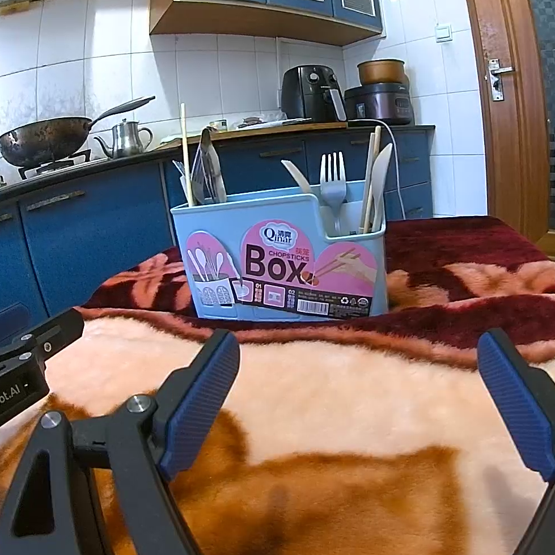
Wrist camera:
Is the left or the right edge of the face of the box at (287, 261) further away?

The left edge

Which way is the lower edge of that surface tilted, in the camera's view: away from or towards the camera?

Away

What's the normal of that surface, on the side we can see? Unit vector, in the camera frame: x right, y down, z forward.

(-0.29, 0.38, -0.88)

